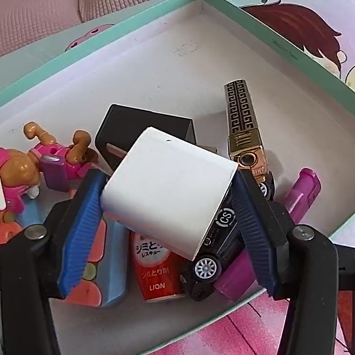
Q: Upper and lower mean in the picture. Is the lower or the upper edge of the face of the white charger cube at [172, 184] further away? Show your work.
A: Normal (right, down, forward): x=-0.02, y=-0.38, z=-0.92
Result: Upper.
